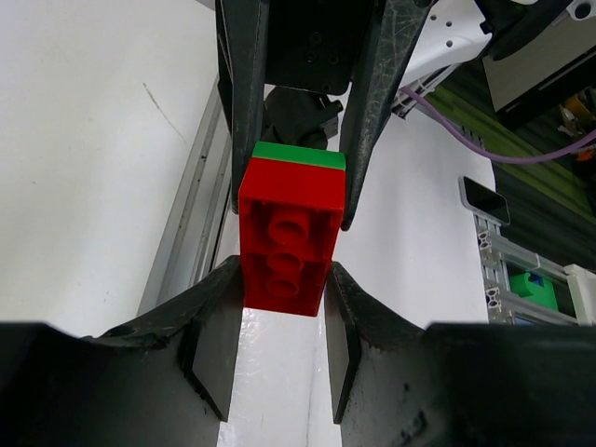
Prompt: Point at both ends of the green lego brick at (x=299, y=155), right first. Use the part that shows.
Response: (x=346, y=162) and (x=253, y=148)

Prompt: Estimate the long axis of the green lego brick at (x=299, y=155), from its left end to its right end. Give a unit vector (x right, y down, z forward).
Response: (0.99, 0.15, 0.00)

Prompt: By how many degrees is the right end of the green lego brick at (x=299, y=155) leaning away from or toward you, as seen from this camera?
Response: Toward by 2°

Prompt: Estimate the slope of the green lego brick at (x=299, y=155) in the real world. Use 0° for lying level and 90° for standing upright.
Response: 26°

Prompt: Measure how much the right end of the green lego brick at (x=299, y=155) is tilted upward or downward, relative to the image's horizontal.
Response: Down by 9°

